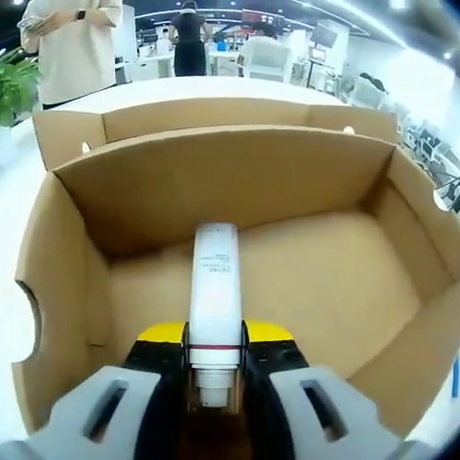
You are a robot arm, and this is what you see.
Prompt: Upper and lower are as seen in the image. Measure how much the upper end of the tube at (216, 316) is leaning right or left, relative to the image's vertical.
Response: 0°

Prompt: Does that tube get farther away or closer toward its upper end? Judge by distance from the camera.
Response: farther away

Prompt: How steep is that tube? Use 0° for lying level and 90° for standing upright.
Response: 4°

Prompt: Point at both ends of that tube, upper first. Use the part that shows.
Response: (215, 223) and (215, 407)

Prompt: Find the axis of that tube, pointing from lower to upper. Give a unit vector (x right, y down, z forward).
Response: [-0.04, -0.83, 0.55]

